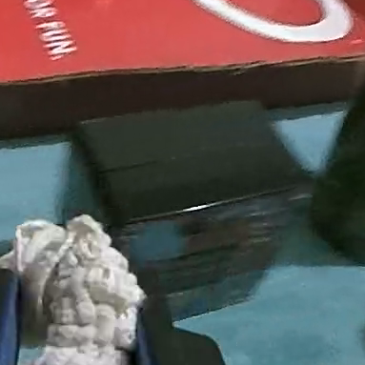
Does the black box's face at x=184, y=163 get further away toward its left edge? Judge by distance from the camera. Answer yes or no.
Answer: no
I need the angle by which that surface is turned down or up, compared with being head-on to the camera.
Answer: up by 45°
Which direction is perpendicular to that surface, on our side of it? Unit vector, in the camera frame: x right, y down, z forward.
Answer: (0.24, -0.67, -0.70)
